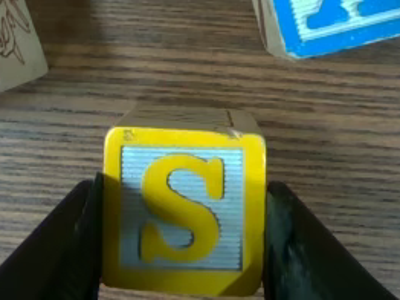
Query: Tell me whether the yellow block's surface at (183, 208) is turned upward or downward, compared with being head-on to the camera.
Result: Down.
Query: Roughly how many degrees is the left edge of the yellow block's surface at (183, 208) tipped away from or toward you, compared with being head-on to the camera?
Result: Away by 3 degrees.
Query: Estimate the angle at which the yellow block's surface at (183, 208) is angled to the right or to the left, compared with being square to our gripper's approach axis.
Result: Left by 3 degrees.
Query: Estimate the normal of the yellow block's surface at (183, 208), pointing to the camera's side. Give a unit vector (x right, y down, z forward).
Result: [-0.02, 0.23, -0.97]
